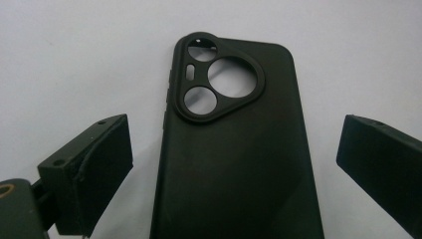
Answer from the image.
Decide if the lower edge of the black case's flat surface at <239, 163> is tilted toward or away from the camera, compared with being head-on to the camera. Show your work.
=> Normal (right, down, forward): [0.13, -0.41, -0.90]
Result: toward the camera
